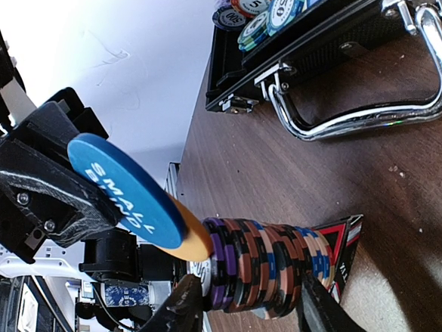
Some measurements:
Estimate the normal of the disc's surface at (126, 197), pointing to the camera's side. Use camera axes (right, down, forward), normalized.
x=-0.43, y=0.64, z=-0.64
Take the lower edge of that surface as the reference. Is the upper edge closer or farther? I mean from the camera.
Closer.
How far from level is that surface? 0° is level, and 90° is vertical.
55°.
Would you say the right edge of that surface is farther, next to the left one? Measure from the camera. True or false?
False.
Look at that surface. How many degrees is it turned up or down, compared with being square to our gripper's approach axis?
Down by 16°.
